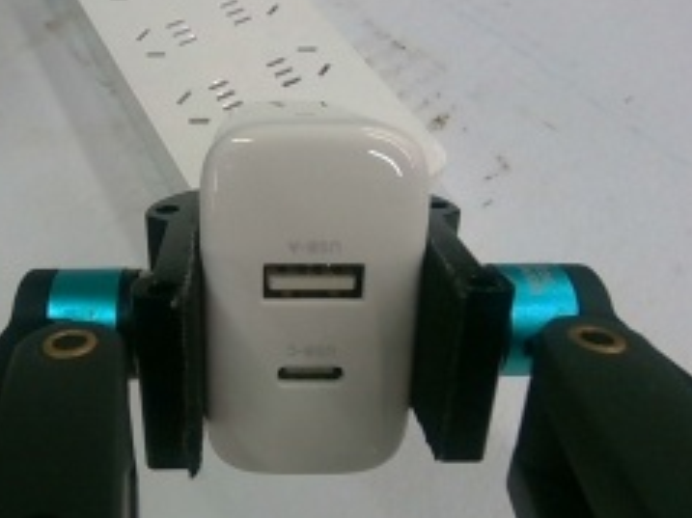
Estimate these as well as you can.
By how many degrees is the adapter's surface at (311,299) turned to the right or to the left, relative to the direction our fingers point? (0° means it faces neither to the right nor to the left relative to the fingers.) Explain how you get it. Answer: Normal (right, down, forward): x=0.14, y=0.24, z=-0.96
Fingers: x=-0.16, y=-0.28, z=0.95
Result: 1° to the left
